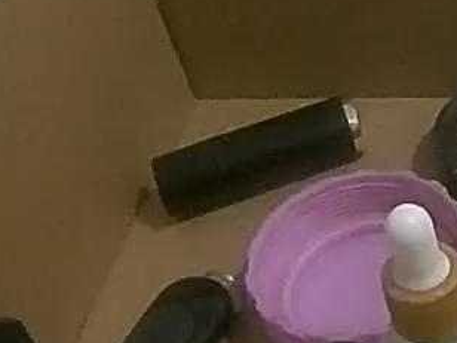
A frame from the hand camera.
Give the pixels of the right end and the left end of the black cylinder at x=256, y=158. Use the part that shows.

x=357, y=124 and x=155, y=193

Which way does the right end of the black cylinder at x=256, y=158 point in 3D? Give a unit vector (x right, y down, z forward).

(0.94, -0.31, -0.13)

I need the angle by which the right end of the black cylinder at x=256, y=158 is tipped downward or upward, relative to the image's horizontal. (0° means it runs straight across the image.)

19° up.

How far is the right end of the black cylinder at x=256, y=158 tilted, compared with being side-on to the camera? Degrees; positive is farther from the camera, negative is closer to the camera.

-6

